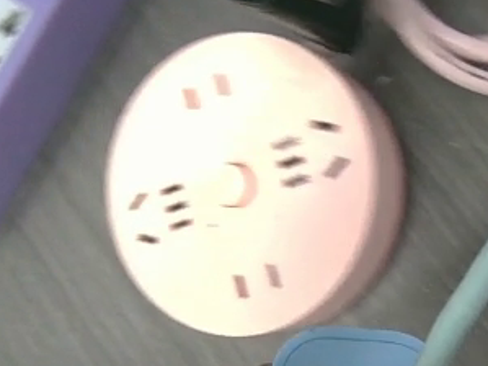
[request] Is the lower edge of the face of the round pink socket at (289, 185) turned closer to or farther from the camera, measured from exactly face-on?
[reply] closer
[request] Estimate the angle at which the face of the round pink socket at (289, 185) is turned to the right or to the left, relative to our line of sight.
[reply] left by 24°
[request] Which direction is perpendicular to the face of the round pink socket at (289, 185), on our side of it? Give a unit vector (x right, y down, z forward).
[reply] x=-0.47, y=-0.13, z=-0.87
